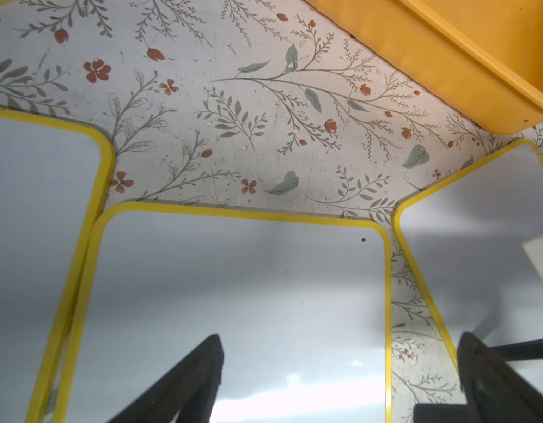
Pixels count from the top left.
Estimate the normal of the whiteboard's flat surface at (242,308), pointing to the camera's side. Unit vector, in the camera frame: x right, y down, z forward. [0.00, -0.17, -0.99]
